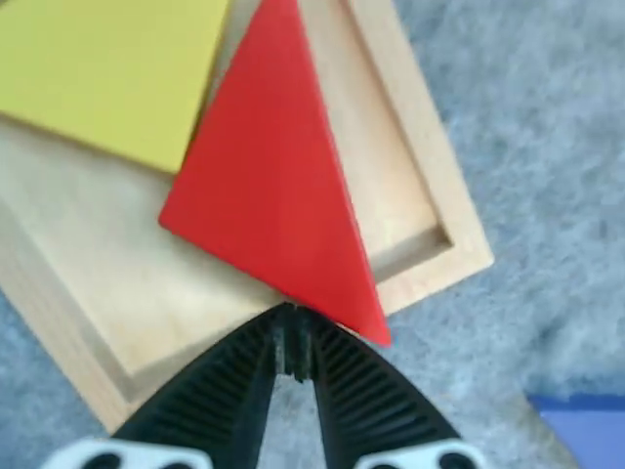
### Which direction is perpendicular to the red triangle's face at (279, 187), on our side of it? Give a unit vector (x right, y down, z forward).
[-0.10, 0.25, -0.96]

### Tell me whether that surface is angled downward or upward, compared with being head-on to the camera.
downward

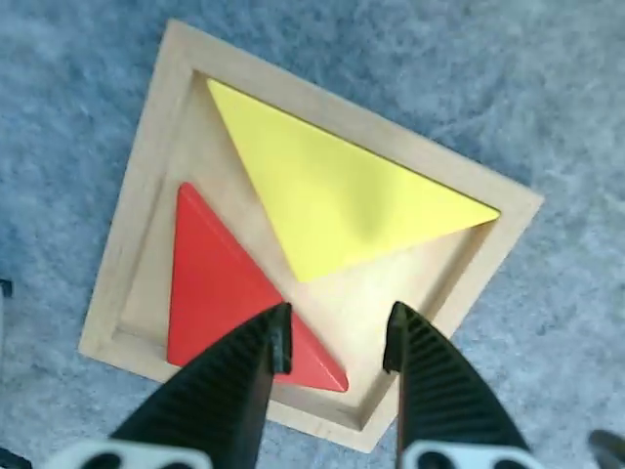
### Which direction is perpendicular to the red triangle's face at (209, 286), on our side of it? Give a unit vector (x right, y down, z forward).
[-0.04, 0.38, -0.93]

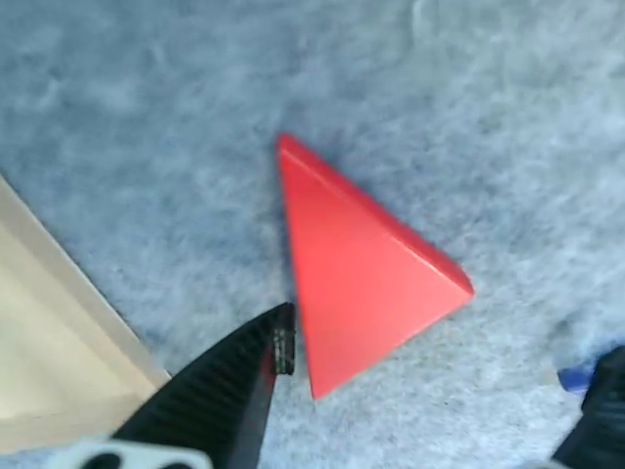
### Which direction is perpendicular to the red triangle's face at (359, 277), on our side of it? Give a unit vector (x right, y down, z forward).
[-0.06, 0.58, -0.82]

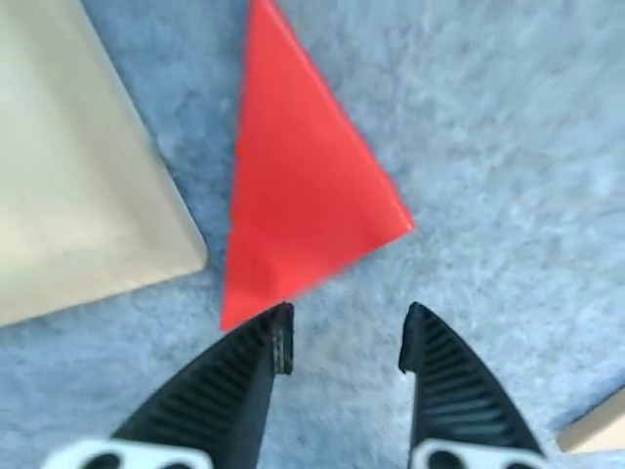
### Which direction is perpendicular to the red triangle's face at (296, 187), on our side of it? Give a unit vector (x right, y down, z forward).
[-0.05, 0.48, -0.88]

